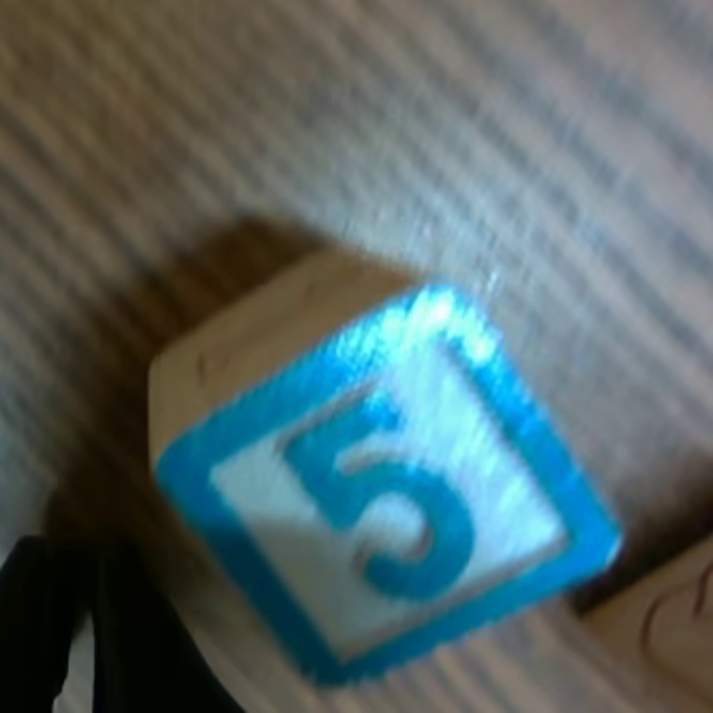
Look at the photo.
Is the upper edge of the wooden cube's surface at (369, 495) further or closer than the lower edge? closer
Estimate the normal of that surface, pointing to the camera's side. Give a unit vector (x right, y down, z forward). (0.26, 0.25, -0.93)
